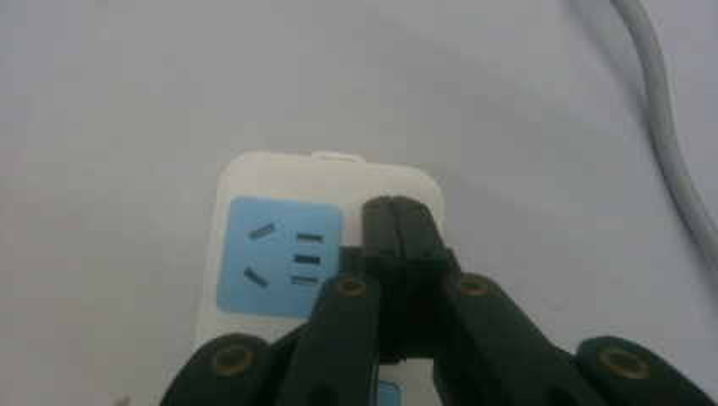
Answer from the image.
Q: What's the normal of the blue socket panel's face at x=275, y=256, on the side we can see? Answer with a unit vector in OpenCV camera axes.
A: [0.05, -0.16, -0.99]
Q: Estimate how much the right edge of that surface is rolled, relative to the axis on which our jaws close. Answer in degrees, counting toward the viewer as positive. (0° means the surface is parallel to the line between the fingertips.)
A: -3
